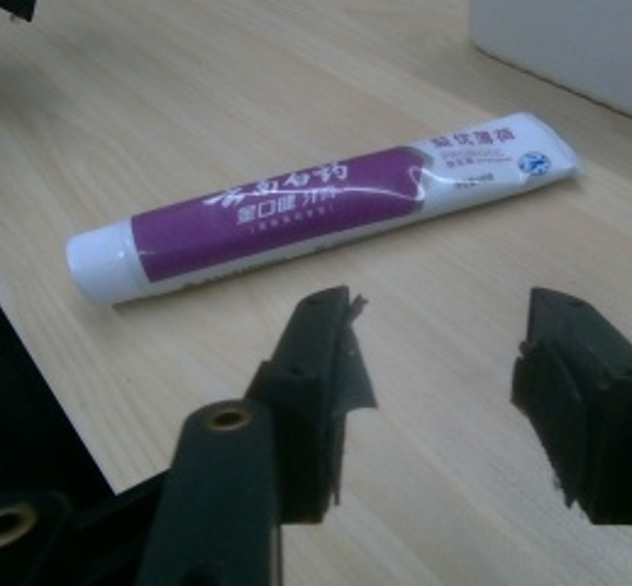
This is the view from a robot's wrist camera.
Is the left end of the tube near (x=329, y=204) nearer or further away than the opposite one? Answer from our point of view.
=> Nearer.
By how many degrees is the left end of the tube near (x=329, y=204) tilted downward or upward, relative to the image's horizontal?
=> 15 degrees down.
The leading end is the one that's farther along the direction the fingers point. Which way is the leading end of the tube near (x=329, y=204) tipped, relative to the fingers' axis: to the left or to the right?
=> Right.
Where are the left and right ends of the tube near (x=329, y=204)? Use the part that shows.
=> (x=72, y=276) and (x=572, y=138)
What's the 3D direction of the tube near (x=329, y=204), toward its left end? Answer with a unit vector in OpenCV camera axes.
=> x=-0.95, y=0.30, z=-0.07
